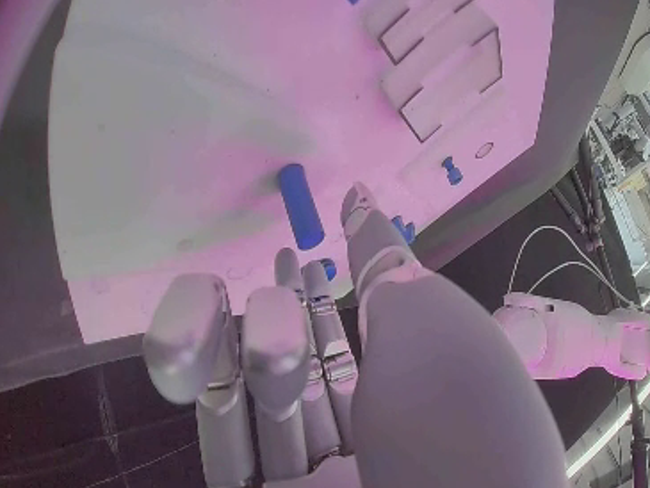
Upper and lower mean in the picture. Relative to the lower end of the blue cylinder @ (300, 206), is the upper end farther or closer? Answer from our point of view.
farther
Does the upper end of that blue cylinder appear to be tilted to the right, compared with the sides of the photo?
no
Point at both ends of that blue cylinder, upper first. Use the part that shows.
(287, 165) and (313, 247)
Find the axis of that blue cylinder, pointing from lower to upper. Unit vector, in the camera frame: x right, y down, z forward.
[-0.37, -0.83, 0.43]
